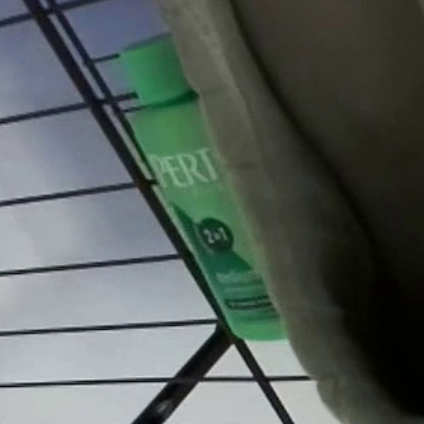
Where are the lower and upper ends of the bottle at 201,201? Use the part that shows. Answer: 261,346 and 135,42
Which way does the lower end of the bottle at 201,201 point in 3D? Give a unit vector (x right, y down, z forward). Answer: (0.33, 0.91, 0.26)
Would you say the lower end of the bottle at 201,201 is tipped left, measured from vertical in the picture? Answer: nope
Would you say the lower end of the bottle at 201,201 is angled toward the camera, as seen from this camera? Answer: nope
